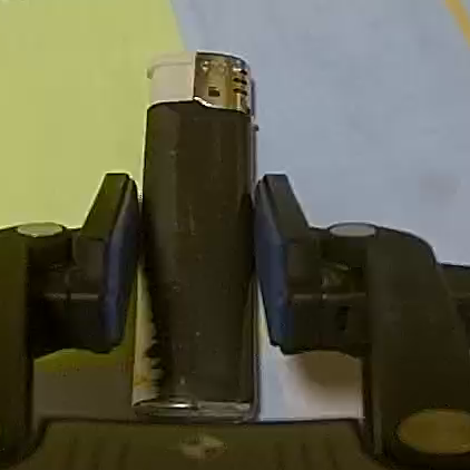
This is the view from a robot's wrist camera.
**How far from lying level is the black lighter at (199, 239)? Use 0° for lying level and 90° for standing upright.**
8 deg.

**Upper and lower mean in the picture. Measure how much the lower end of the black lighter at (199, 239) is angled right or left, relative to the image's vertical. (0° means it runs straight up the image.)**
2 deg right.

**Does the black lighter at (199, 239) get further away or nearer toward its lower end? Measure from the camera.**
Nearer.

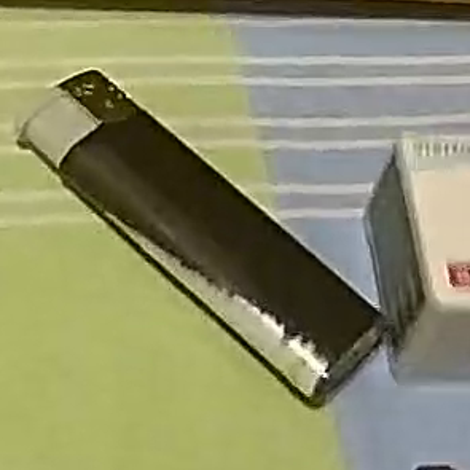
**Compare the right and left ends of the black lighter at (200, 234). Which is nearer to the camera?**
The right end.

